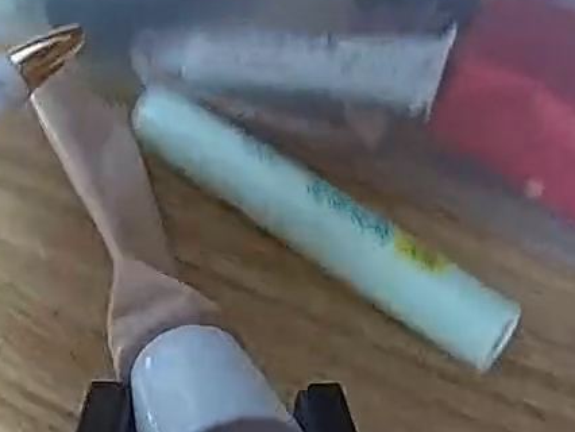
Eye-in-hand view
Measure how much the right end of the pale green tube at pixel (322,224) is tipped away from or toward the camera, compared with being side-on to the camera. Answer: 27° toward the camera
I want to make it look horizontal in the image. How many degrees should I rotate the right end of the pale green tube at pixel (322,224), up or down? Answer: Turn it 34° up
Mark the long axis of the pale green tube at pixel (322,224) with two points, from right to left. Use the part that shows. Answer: (505,349) and (136,101)
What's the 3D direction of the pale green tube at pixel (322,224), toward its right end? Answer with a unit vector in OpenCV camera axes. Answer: (0.74, 0.50, -0.46)
